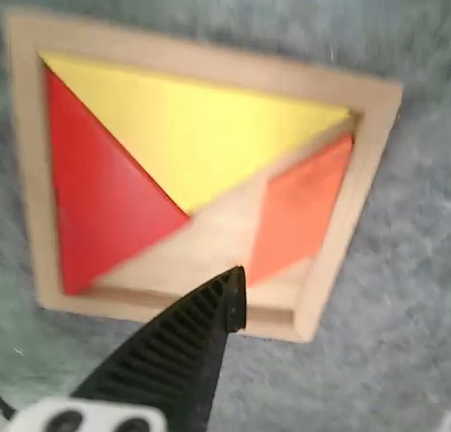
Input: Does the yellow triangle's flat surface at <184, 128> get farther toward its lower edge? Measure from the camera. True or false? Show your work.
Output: Normal (right, down, forward): x=-0.19, y=0.53, z=-0.82
Result: true
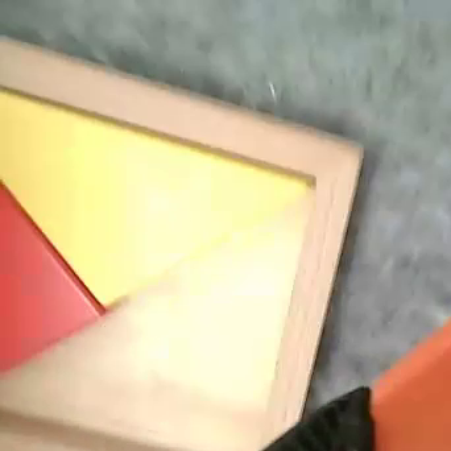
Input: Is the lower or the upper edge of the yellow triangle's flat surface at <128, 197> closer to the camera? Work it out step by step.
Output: Normal (right, down, forward): x=-0.28, y=0.27, z=-0.92
Result: upper
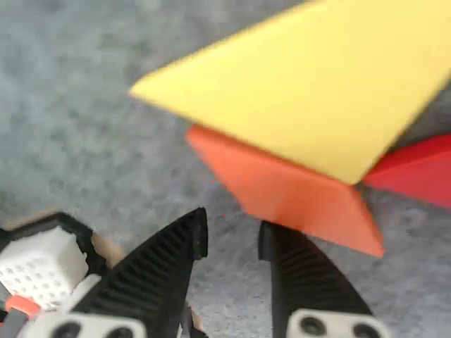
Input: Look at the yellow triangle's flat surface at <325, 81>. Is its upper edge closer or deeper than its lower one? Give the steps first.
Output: Normal (right, down, forward): x=-0.28, y=0.58, z=-0.76
Result: closer
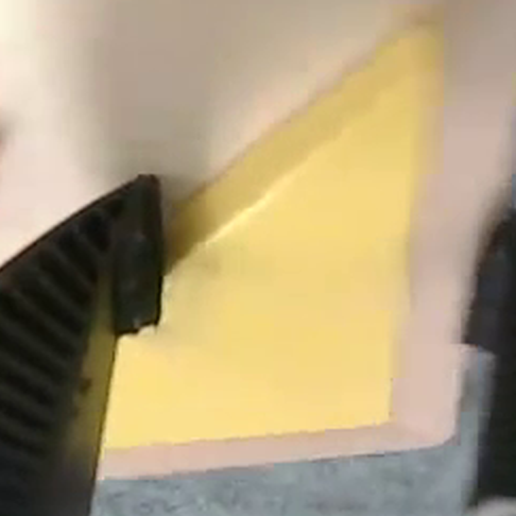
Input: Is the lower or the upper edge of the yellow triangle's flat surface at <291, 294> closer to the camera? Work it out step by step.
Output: Normal (right, down, forward): x=0.08, y=0.78, z=-0.62
Result: upper
